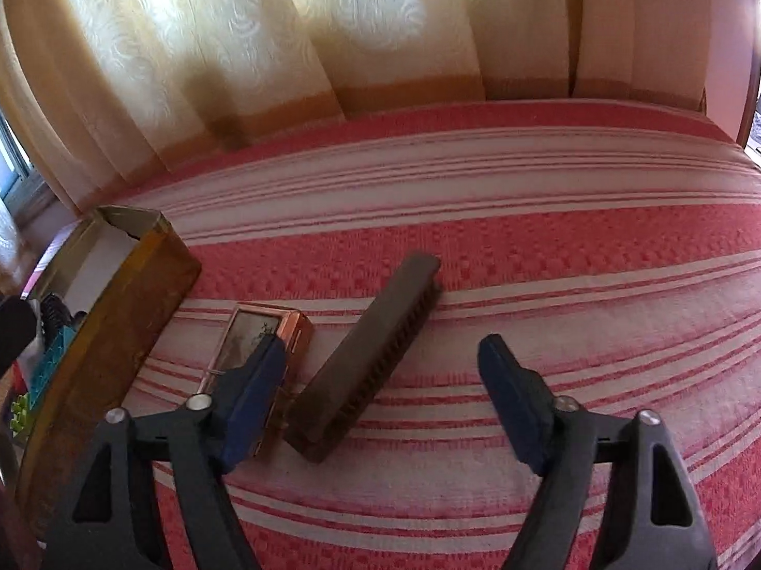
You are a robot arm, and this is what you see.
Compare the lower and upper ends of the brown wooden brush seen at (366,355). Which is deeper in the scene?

upper

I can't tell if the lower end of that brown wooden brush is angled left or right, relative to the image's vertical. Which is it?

left

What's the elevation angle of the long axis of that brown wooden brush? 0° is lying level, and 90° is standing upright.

1 degree

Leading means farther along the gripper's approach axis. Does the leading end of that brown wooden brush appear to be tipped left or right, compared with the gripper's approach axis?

right

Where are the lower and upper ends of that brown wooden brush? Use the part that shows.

(295,450) and (434,256)

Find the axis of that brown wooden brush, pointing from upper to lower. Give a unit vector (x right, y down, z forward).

(-0.55, 0.74, -0.39)

